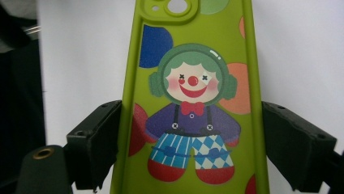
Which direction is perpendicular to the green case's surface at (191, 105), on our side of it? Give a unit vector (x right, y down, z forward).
(-0.03, -0.23, -0.97)
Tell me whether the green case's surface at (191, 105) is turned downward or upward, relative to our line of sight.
Upward
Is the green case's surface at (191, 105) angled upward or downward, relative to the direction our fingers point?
Upward
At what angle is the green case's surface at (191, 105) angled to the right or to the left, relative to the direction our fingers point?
To the left by 3 deg
